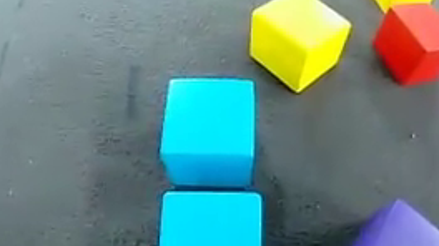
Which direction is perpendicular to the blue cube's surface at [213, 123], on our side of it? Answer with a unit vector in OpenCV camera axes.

x=-0.02, y=-0.51, z=-0.86

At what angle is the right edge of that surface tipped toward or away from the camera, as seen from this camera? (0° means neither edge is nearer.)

toward the camera by 2 deg

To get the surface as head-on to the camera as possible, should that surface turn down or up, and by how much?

turn it down by 30 deg

